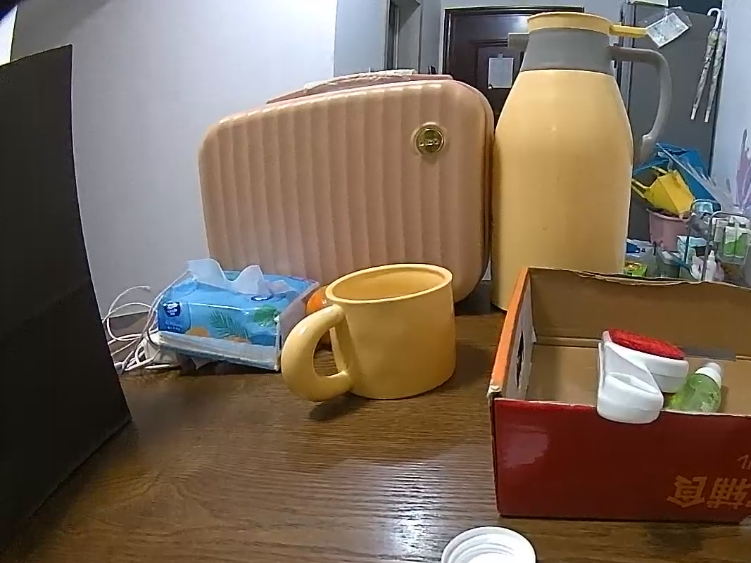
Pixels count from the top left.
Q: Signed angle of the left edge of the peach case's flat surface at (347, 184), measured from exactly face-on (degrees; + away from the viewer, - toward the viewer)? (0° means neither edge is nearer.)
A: 19
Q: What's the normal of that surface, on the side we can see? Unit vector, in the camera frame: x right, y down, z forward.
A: x=-0.27, y=0.28, z=-0.92
